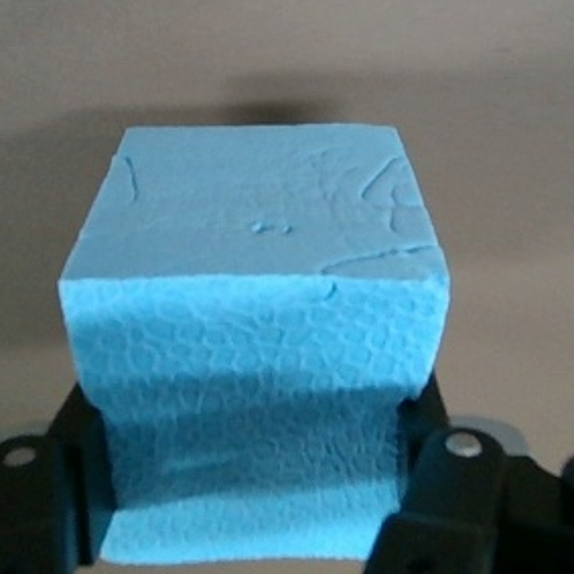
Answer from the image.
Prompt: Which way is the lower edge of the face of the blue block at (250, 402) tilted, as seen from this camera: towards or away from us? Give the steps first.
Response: Normal (right, down, forward): x=0.00, y=0.61, z=-0.79
Result: Away

